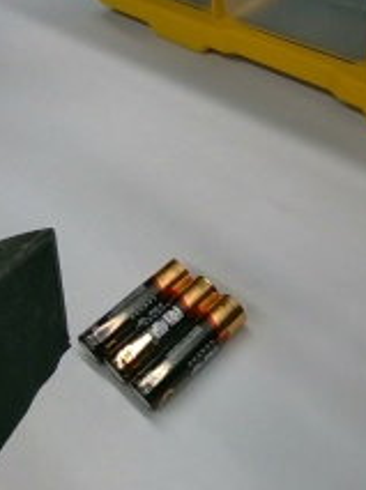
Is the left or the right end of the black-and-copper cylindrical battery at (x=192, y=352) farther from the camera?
right
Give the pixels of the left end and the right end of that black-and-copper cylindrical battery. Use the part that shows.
(x=140, y=400) and (x=240, y=307)
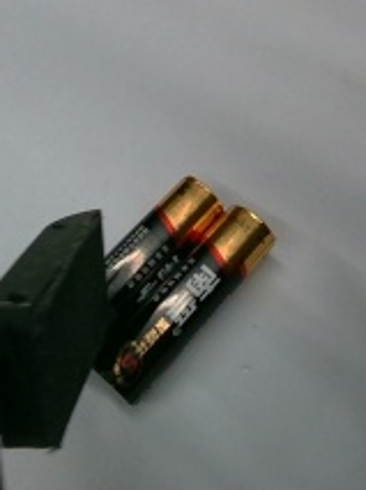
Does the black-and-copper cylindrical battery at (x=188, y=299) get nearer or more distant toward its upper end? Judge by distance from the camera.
more distant
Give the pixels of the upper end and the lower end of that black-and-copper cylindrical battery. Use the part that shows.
(x=258, y=217) and (x=113, y=386)
